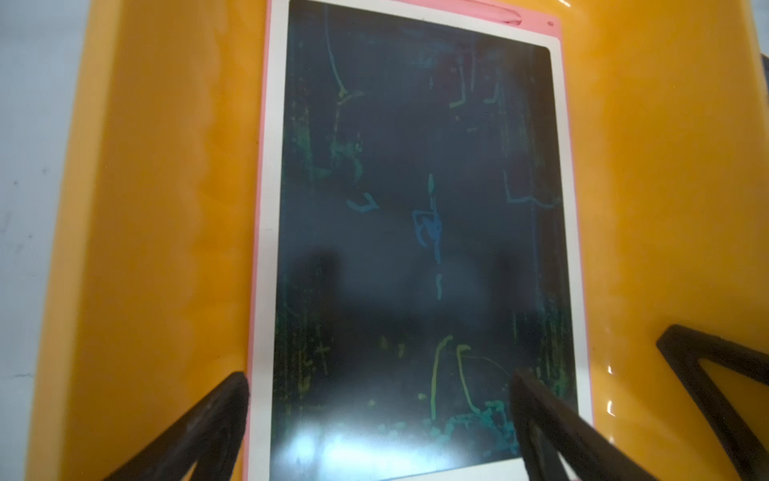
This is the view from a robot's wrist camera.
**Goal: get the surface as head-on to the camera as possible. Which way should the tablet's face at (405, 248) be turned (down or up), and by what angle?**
turn it down by 3°

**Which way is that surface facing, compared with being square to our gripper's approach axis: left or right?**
right

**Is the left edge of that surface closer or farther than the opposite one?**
closer

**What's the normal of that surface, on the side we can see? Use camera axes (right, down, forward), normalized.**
(0.21, -0.07, -0.97)

